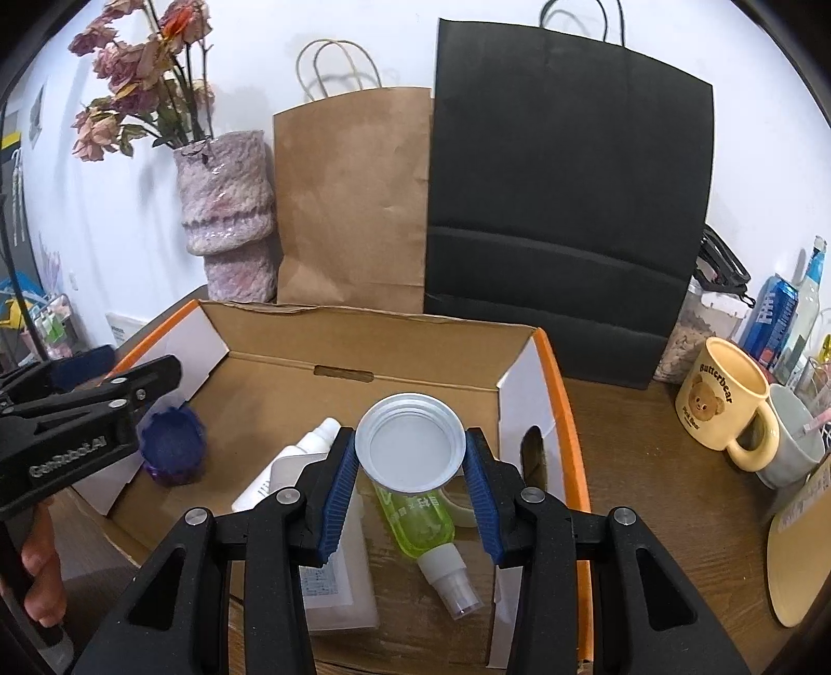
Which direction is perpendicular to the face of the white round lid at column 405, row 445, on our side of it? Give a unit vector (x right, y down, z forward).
x=0.00, y=-0.64, z=-0.77
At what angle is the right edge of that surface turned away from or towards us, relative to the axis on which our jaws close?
1 degree towards us
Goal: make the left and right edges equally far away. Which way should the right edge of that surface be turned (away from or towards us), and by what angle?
Turn it 1 degree away from us
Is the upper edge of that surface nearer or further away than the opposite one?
Further away
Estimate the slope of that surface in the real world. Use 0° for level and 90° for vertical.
17 degrees
